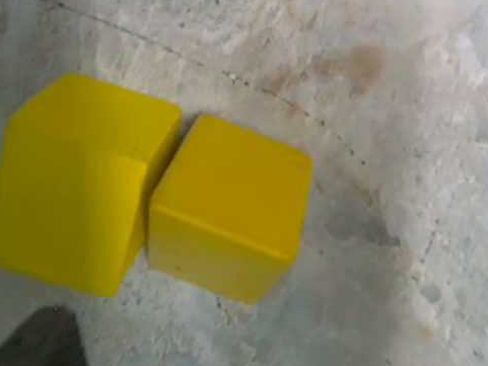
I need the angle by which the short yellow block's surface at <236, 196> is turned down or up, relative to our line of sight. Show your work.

Normal (right, down, forward): x=0.27, y=-0.74, z=-0.61
Result: up by 49 degrees

